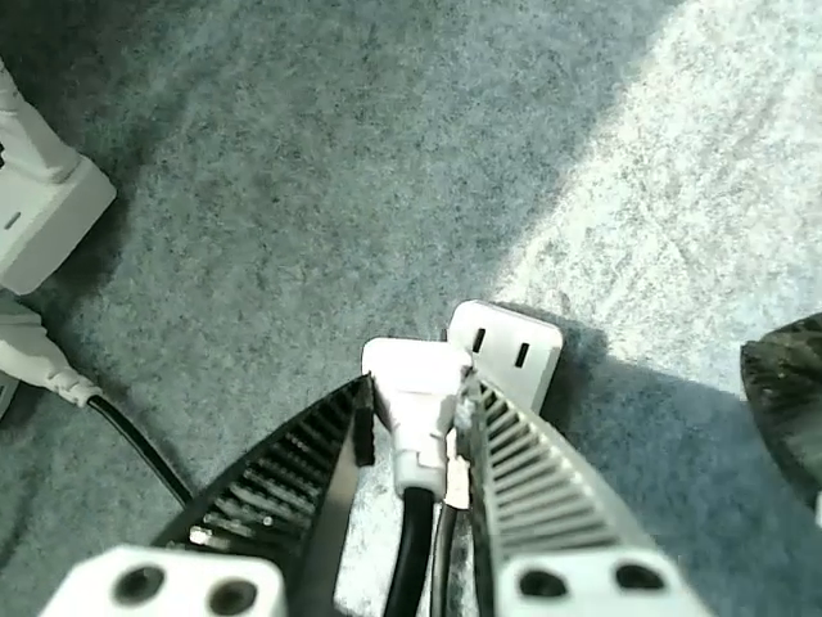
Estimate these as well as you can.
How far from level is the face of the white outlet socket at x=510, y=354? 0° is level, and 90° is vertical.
10 degrees

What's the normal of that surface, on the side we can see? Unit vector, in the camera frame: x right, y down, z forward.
[-0.11, 0.03, -0.99]

